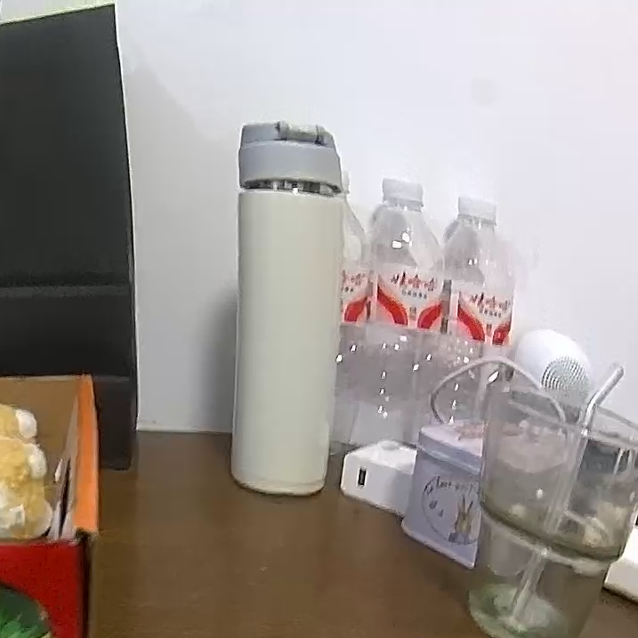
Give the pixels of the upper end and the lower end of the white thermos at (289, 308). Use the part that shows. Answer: (293, 123) and (271, 495)
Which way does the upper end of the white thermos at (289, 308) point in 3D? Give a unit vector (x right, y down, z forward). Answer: (0.11, -0.99, -0.06)
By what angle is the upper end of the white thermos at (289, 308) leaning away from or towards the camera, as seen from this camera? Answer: 3° towards the camera
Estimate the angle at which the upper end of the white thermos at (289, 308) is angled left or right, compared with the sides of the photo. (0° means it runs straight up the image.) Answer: 3° right
